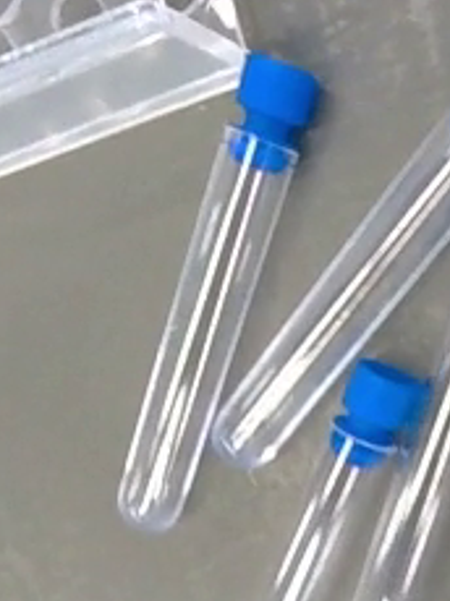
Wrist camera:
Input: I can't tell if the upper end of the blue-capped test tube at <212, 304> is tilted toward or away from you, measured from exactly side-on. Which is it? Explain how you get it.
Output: Ends: upper <287, 63>; lower <142, 528>
Axis, lower to upper (right, down, forward): [0.31, -0.92, -0.23]
Result: toward
